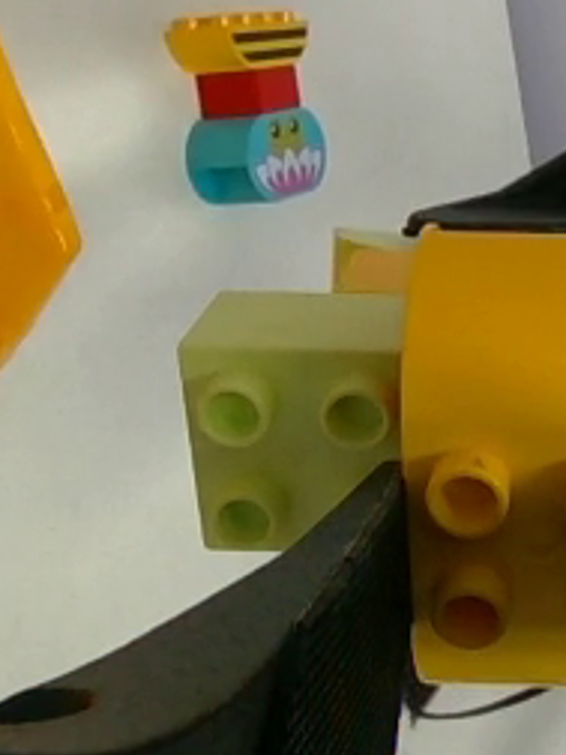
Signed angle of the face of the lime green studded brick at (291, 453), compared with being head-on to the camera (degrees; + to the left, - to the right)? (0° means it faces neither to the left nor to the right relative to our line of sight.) 17
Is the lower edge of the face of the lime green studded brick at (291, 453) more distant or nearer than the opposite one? More distant
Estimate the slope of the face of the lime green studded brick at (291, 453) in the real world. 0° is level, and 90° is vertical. 75 degrees
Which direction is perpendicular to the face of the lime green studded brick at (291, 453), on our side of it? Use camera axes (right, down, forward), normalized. [-0.27, 0.41, -0.87]
